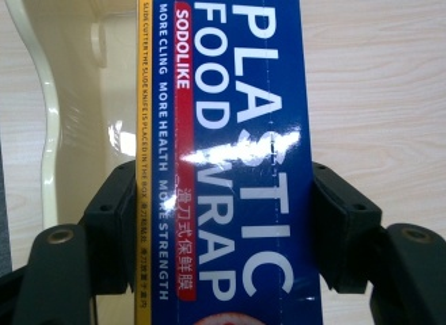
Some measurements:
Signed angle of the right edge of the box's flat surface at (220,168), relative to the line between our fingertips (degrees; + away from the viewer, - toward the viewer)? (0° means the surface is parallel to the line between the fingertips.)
5
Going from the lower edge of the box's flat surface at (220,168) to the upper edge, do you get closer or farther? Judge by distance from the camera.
farther
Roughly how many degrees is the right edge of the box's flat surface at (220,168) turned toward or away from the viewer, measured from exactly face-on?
away by 10 degrees
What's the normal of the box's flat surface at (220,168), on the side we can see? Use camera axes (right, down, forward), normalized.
(0.18, -0.16, -0.97)
